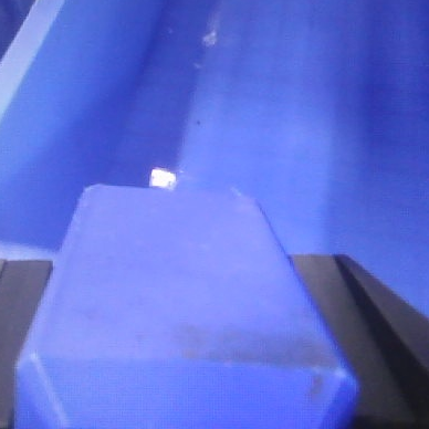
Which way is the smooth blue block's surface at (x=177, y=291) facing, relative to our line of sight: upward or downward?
up
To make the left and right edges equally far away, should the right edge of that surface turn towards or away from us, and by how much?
turn it 3 deg towards us
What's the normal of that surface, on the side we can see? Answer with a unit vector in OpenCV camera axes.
(0.06, -0.89, -0.45)
